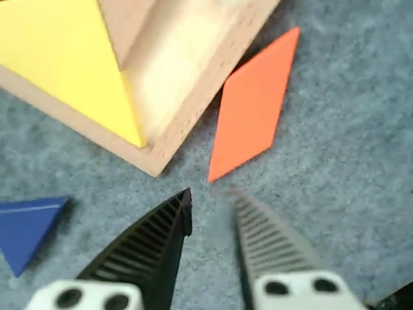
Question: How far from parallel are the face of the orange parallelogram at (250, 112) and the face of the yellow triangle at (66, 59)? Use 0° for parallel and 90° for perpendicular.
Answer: 3°

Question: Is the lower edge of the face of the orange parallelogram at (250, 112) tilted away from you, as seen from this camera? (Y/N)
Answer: Y

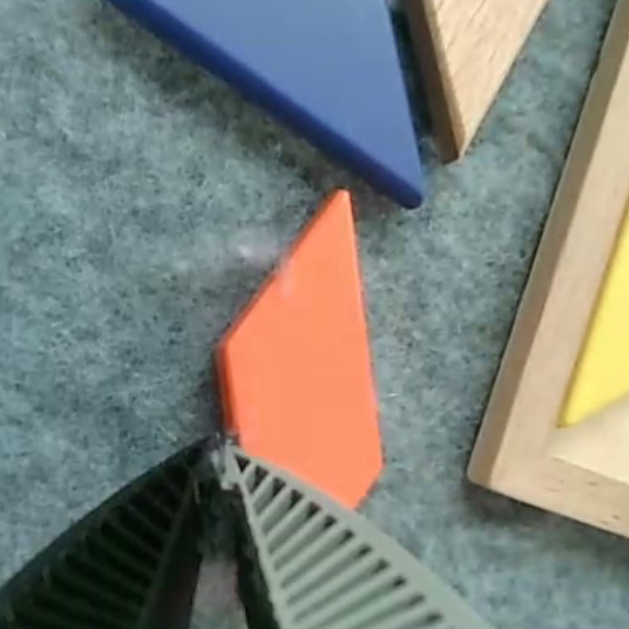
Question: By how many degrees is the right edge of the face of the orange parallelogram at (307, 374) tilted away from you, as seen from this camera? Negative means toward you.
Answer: 19

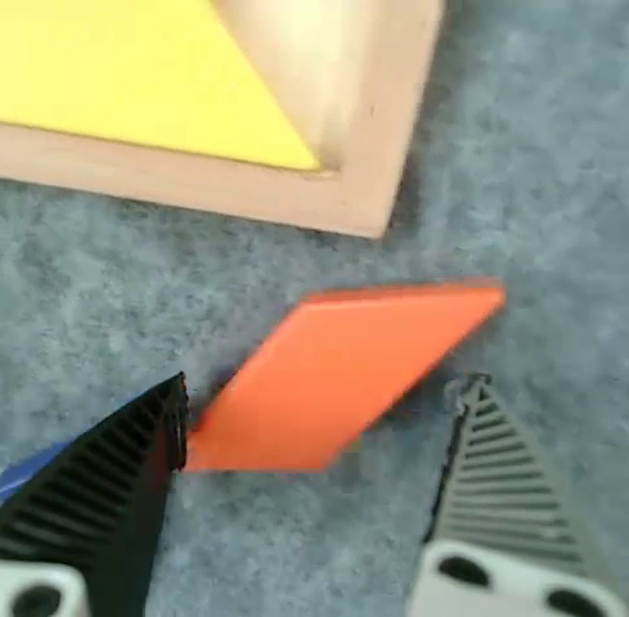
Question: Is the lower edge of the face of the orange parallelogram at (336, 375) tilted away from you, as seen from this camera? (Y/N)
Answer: Y

